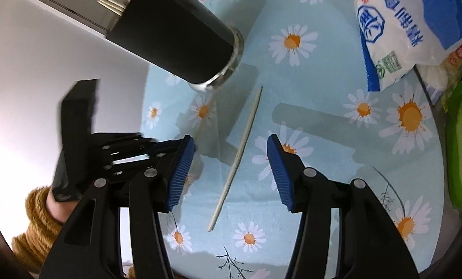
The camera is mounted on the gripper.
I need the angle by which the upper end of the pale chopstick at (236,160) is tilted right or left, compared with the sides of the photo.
right by 20°

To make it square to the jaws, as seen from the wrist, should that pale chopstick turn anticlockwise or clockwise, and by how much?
turn it anticlockwise by 20°

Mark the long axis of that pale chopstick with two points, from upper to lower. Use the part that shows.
(261,86) and (209,231)

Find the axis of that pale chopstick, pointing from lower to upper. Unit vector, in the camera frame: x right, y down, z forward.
x=0.32, y=-0.94, z=-0.07

